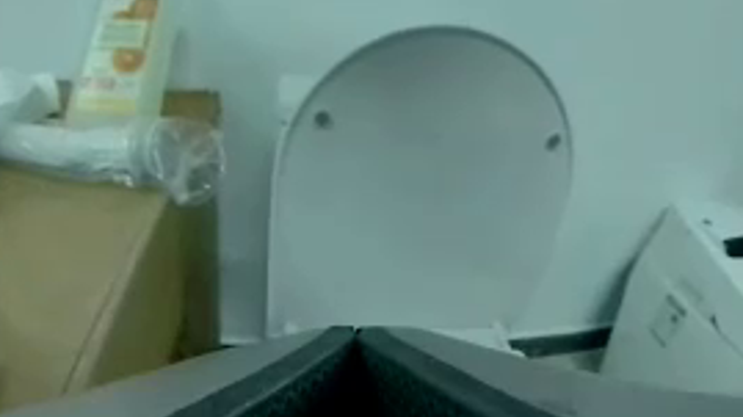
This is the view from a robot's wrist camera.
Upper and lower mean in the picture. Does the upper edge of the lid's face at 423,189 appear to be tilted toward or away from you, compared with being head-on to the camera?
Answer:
Toward
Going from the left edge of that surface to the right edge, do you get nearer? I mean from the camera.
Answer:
Nope
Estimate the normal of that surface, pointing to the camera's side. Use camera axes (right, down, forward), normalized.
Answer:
x=0.18, y=0.48, z=-0.86
